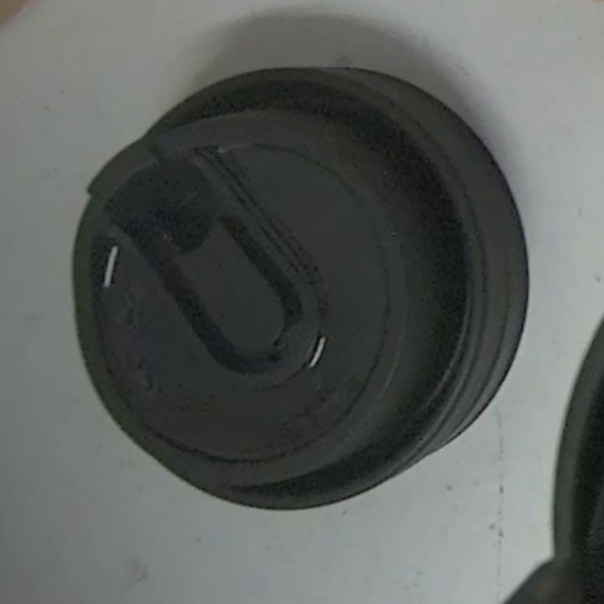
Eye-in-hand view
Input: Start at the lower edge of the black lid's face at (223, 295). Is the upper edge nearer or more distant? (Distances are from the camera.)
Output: Nearer.
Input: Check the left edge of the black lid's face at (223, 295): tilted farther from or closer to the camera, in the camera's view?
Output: Farther.
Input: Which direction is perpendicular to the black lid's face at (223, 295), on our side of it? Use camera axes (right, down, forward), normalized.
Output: [-0.53, 0.22, -0.82]
